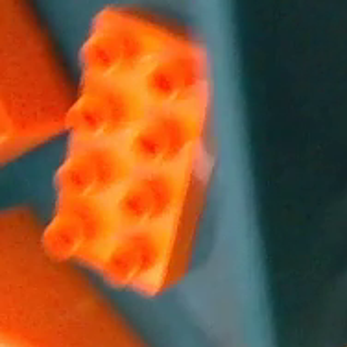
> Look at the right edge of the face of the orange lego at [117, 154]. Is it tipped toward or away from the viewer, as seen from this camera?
Toward
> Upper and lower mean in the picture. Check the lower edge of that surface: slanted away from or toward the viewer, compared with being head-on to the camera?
Away
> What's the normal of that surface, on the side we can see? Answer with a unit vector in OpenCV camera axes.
x=-0.59, y=0.29, z=-0.75
